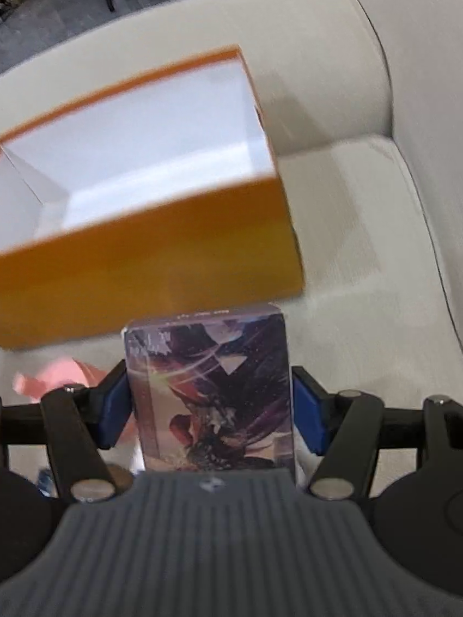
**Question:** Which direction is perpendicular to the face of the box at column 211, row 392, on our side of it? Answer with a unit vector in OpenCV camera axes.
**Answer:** x=-0.02, y=-0.03, z=-1.00

